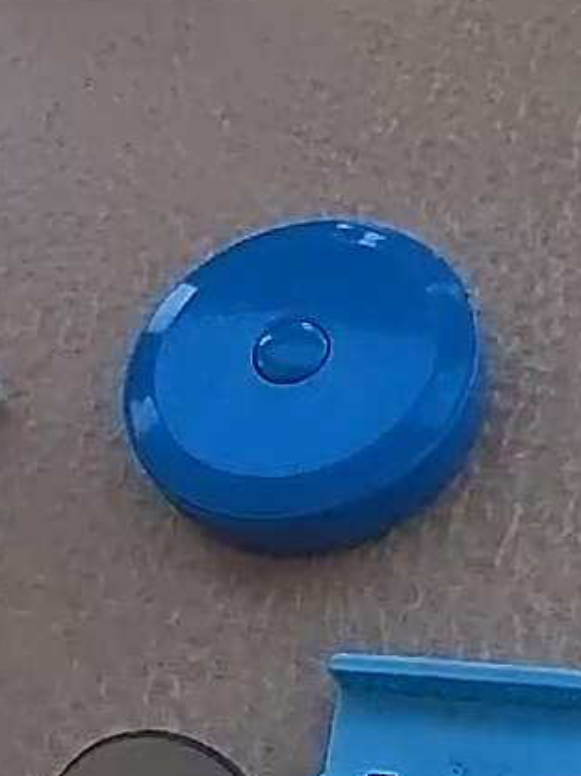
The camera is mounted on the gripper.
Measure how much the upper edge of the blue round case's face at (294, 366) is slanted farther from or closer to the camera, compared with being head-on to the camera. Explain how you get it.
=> Normal (right, down, forward): x=-0.26, y=-0.53, z=-0.81
Result: 34° farther.
